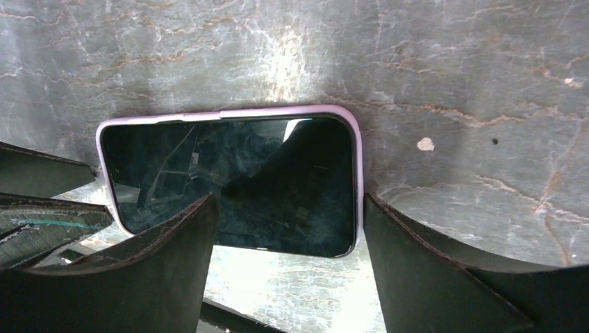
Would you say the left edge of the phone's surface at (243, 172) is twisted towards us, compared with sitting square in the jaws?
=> Nope
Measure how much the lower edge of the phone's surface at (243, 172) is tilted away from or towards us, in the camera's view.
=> Away by 21 deg
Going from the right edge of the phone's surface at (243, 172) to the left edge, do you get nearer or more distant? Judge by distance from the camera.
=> More distant
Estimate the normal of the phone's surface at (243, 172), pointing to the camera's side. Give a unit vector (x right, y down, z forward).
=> x=-0.28, y=0.31, z=-0.91
